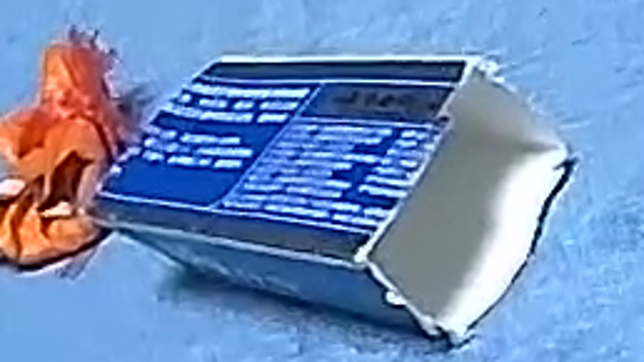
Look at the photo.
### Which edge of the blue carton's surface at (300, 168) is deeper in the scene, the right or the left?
Left

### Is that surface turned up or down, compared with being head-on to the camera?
Up

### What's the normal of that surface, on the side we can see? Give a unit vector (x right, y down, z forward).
(-0.48, -0.71, -0.52)

